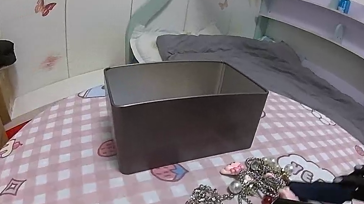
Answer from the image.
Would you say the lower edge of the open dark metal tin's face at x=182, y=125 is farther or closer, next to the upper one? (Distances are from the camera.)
farther

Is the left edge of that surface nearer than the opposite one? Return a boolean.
true

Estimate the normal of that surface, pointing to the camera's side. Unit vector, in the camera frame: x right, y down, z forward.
(0.36, 0.45, -0.81)

